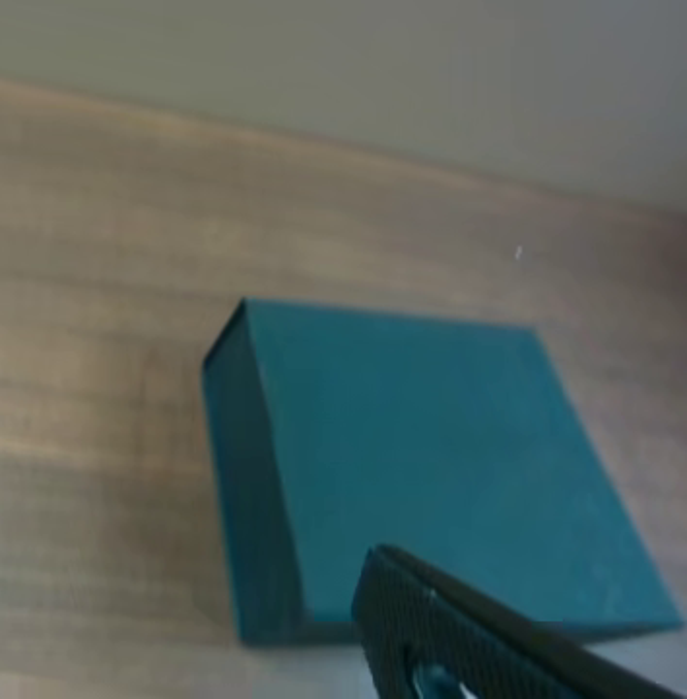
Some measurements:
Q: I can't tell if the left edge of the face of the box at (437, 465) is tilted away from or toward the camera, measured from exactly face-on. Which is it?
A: toward the camera
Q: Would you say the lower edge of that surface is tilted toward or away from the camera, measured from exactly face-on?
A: toward the camera
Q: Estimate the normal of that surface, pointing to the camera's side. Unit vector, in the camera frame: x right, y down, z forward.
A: x=0.48, y=-0.54, z=-0.69
